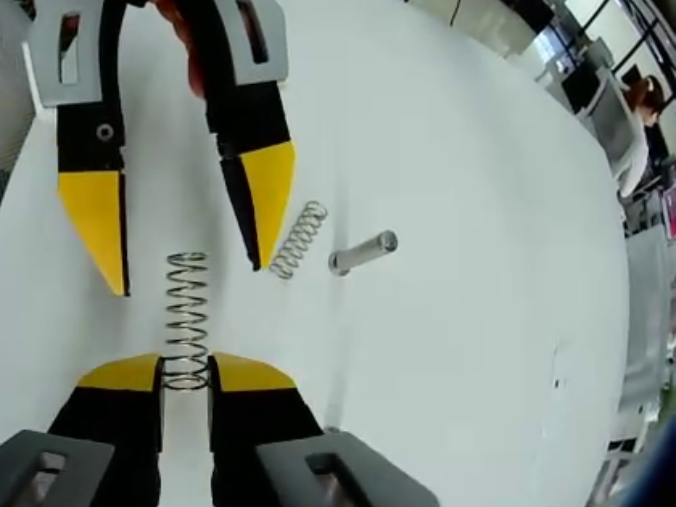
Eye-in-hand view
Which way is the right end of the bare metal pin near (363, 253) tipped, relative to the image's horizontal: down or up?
up
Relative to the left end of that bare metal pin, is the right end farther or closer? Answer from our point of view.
closer
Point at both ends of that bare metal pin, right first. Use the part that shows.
(396, 238) and (330, 268)
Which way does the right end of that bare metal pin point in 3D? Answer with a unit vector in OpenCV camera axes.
(0.46, -0.21, -0.86)
